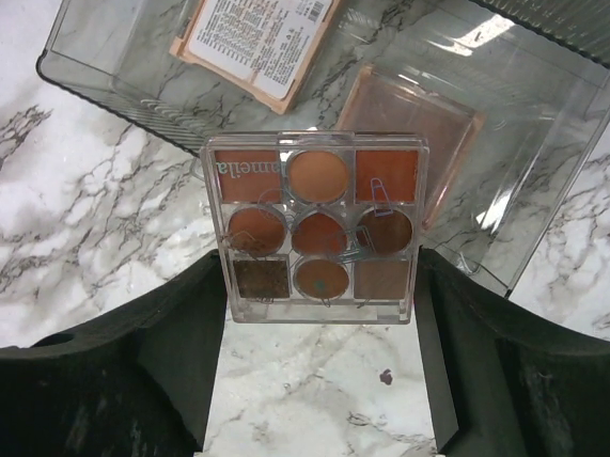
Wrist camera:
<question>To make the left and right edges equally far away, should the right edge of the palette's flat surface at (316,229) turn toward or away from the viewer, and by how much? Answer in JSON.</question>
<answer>{"turn": "away", "degrees": 4}</answer>
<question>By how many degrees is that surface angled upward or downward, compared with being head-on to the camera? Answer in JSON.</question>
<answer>{"direction": "down", "degrees": 27}</answer>
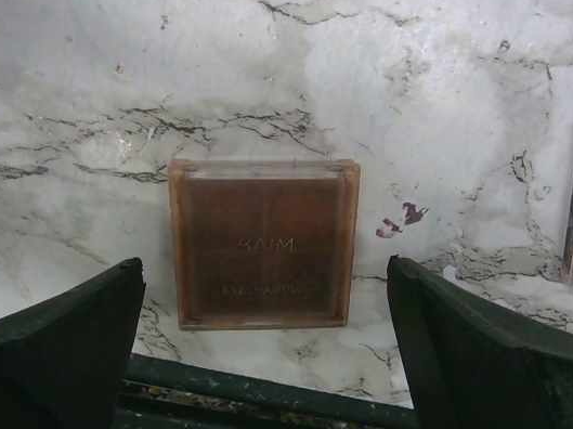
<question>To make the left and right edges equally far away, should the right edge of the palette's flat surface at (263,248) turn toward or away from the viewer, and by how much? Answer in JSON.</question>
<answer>{"turn": "toward", "degrees": 3}</answer>
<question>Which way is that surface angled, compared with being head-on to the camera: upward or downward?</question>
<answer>Down.</answer>
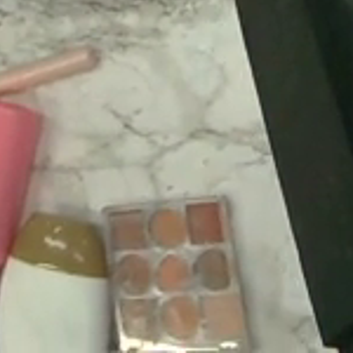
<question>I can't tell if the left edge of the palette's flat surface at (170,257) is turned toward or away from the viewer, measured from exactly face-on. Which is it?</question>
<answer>Away.</answer>
